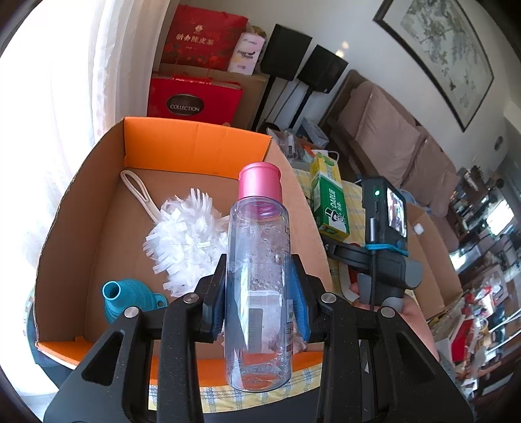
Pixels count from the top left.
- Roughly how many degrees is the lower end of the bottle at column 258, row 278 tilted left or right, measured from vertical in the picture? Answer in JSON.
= {"direction": "none", "degrees": 0}
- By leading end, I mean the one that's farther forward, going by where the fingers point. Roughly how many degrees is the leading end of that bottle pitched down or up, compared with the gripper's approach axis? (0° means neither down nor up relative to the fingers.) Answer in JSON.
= {"direction": "up", "degrees": 45}
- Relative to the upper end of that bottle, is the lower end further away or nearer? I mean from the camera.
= nearer
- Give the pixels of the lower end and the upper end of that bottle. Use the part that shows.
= column 258, row 392 and column 258, row 162
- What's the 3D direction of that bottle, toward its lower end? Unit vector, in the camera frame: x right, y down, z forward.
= (0.00, 0.88, -0.48)
